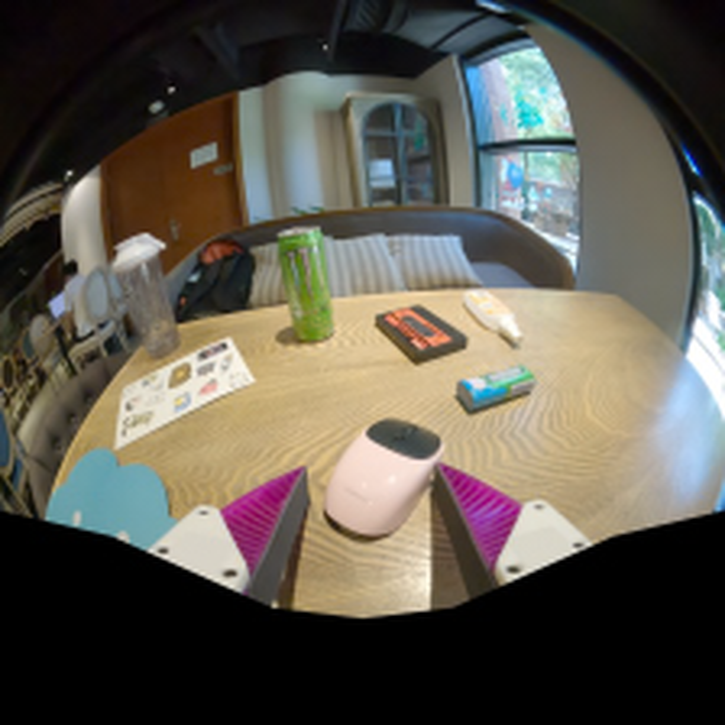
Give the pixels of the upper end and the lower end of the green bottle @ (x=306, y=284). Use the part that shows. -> (x=298, y=227) and (x=316, y=340)
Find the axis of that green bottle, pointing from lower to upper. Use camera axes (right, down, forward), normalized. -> x=-0.08, y=-0.83, z=-0.55
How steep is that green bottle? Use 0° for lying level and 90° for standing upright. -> 89°
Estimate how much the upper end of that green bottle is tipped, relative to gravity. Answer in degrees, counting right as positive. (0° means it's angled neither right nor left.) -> 0
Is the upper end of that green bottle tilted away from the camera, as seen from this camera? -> No
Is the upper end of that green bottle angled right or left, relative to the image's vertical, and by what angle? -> Left by 9°
